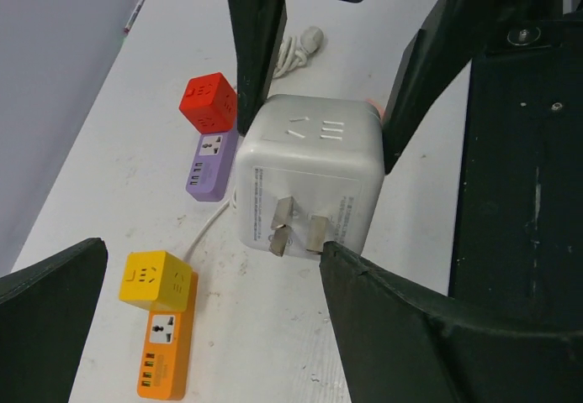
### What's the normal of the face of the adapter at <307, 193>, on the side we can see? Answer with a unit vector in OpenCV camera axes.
(-0.14, 0.61, -0.78)

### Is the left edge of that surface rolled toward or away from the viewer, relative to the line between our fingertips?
away

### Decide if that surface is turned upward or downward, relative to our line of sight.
down

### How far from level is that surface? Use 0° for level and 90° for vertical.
63°

